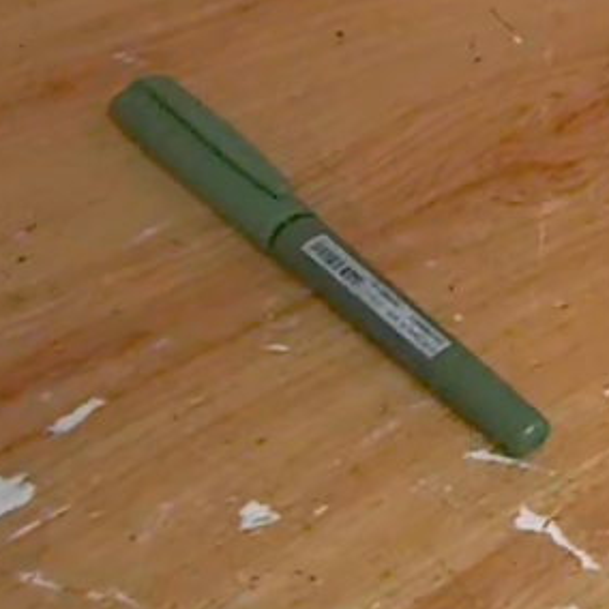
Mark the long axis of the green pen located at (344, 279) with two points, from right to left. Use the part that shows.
(536, 449) and (128, 86)
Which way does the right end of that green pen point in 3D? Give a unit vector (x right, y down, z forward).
(0.58, 0.61, -0.54)
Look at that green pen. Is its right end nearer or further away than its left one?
nearer
